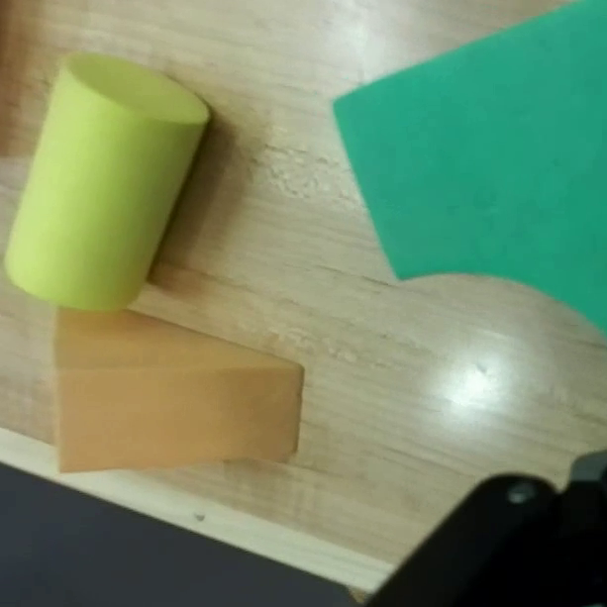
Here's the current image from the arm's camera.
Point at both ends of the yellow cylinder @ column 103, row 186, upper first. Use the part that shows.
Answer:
column 139, row 65 and column 67, row 307
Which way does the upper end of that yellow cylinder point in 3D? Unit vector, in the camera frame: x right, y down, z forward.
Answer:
(0.33, -0.81, -0.49)
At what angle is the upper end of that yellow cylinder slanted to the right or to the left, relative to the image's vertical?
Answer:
To the right by 17°.
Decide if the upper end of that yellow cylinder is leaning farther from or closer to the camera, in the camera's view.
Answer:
Closer to the camera.
